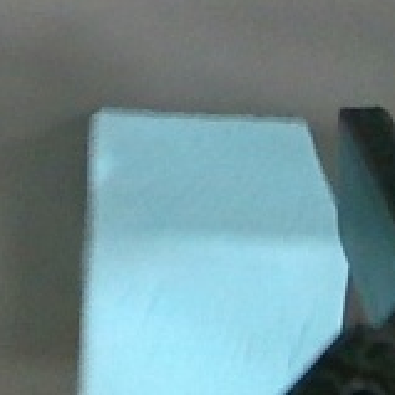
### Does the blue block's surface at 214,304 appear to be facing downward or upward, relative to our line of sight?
down

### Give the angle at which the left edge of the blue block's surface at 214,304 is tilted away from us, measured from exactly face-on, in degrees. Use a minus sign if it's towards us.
-5

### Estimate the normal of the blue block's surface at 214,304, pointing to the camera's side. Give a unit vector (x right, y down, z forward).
x=0.06, y=0.45, z=-0.89

